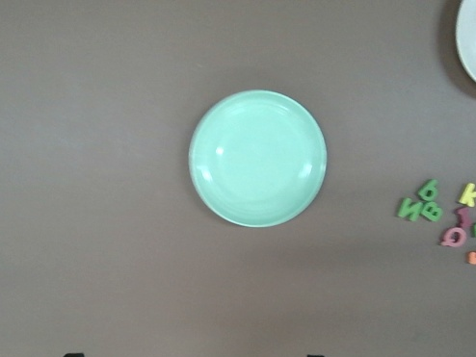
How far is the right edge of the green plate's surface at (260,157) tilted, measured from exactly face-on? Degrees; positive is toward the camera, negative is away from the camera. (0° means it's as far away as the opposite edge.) -6
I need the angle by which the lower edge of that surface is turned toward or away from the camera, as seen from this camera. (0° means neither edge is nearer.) 0°.
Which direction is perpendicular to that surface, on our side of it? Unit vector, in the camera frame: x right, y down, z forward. (0.04, 0.05, -1.00)
